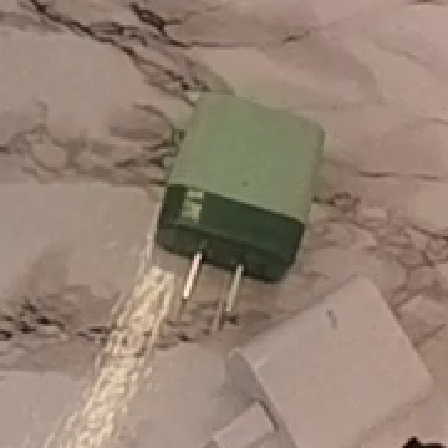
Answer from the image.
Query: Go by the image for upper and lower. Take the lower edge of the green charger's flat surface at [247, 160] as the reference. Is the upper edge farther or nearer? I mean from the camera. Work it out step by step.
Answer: Normal (right, down, forward): (0.13, -0.35, -0.93)
Result: Farther.
